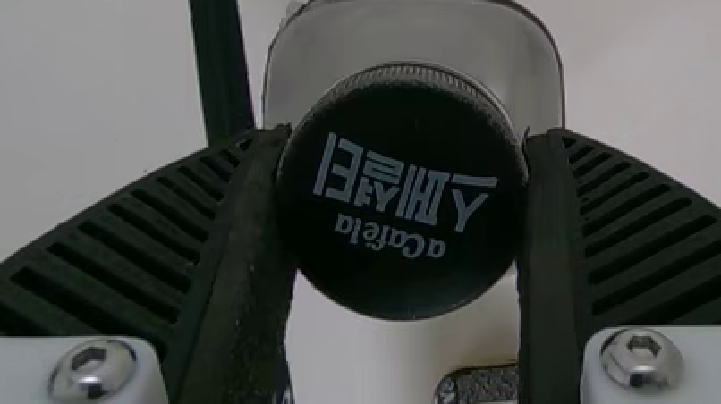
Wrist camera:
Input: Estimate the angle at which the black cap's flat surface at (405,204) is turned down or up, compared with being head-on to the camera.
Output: 17 degrees down
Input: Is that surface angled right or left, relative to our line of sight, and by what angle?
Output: 5 degrees left
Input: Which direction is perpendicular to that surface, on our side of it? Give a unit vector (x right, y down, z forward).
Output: x=-0.14, y=0.29, z=-0.95
